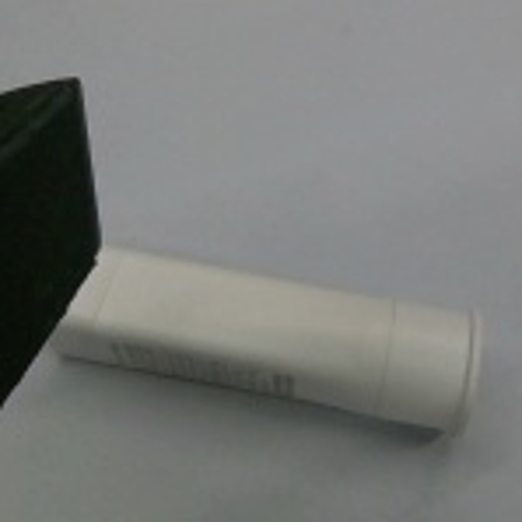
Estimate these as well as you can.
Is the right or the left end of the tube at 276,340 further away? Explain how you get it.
Ends: left 65,301; right 477,377
Axis, right to left (right, down, forward): x=-0.96, y=-0.19, z=0.19
Result: Left.

